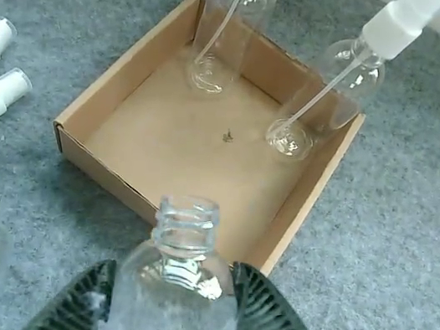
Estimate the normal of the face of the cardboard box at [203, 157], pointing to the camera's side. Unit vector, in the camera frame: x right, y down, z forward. (0.29, -0.40, -0.87)
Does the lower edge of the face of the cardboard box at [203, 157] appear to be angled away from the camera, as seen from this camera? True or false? False.
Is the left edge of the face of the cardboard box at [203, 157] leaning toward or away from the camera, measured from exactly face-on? Toward the camera.
